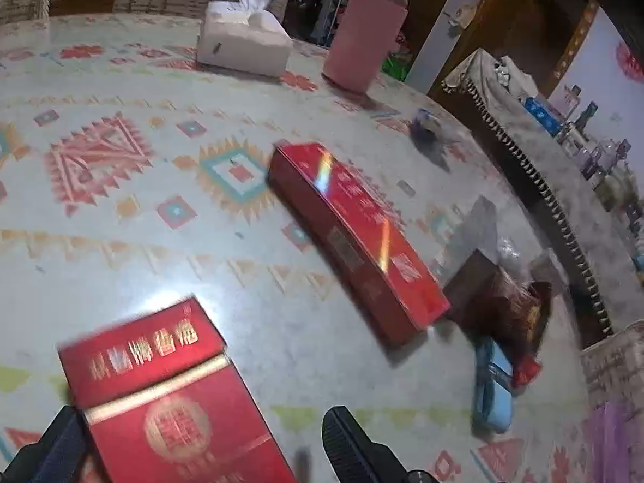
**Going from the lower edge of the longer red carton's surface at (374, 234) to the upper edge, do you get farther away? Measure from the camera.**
Yes

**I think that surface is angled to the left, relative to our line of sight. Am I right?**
No

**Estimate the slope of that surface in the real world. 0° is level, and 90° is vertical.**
2°

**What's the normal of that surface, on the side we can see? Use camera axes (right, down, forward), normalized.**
(0.41, -0.61, -0.68)

